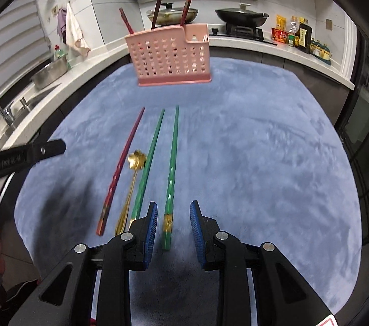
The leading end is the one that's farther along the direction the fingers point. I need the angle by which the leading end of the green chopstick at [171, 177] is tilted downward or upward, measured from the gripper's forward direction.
up by 41°
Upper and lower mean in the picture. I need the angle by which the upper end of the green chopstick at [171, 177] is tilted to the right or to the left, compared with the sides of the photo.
right by 5°
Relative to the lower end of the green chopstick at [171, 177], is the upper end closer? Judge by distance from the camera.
no
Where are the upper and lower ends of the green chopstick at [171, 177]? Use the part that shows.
[177, 105] and [165, 250]
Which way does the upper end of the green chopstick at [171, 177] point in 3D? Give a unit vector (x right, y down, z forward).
(0.03, -0.81, 0.59)
